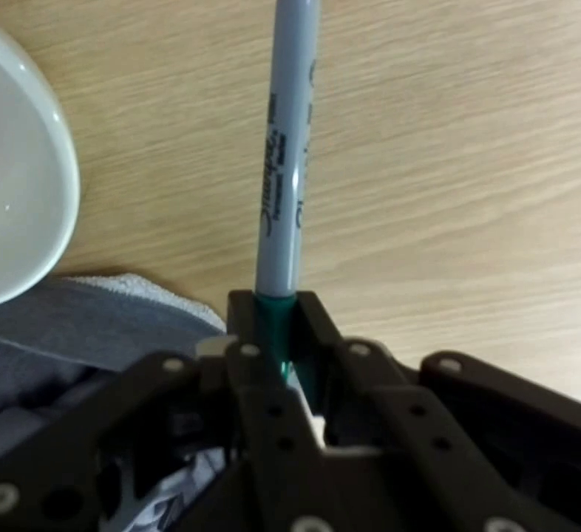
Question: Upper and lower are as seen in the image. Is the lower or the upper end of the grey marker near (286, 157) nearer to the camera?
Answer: The upper end

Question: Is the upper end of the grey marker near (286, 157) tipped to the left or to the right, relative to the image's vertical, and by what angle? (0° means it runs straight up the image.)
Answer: 5 deg to the right

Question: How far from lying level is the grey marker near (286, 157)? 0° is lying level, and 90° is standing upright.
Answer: 17 deg

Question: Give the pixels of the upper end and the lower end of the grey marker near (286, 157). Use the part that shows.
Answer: (300, 0) and (274, 297)

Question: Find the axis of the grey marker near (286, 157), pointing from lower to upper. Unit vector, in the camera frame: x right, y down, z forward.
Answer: x=0.09, y=-0.94, z=-0.34

